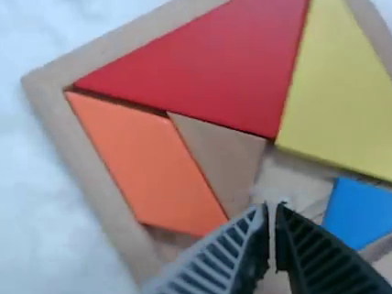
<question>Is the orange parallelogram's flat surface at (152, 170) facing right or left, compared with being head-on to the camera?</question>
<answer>left</answer>
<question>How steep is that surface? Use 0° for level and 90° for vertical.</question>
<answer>4 degrees</answer>
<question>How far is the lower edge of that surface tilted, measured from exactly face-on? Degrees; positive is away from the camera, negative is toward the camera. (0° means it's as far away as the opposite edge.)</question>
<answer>-1</answer>
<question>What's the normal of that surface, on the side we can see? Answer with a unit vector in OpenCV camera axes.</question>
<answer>(-0.17, -0.07, -0.98)</answer>
